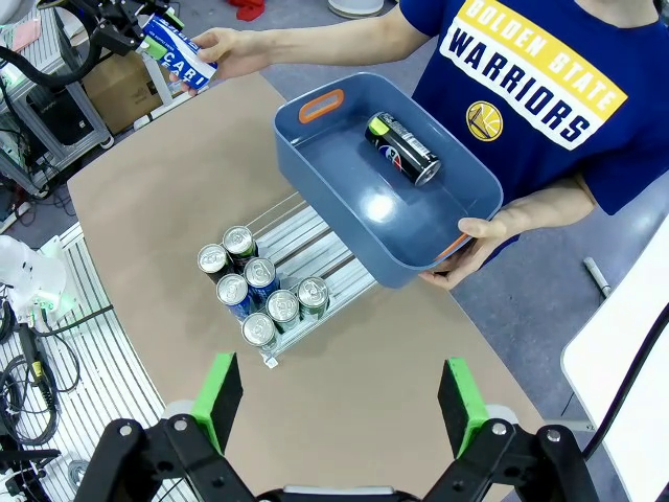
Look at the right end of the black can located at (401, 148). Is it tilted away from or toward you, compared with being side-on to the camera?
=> toward me
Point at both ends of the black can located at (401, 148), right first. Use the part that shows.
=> (430, 178) and (370, 119)
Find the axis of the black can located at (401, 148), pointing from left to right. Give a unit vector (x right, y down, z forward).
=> x=0.63, y=0.74, z=-0.22
